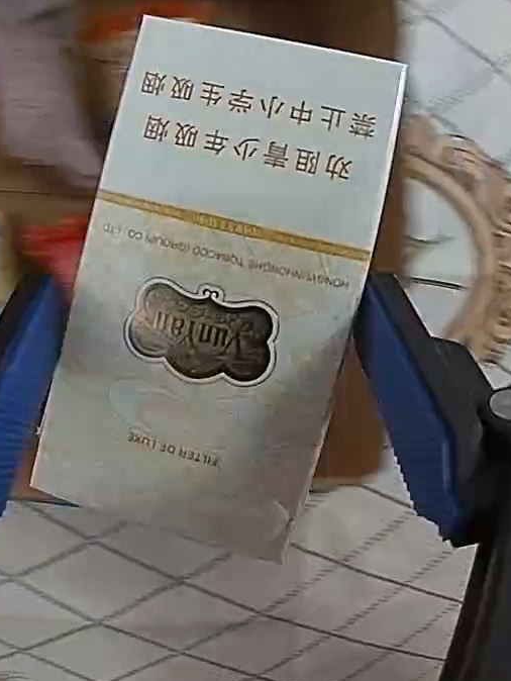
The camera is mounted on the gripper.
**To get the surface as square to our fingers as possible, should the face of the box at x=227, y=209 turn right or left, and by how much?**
turn it 5 deg right

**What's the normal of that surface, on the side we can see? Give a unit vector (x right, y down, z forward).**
(0.02, 0.25, -0.97)

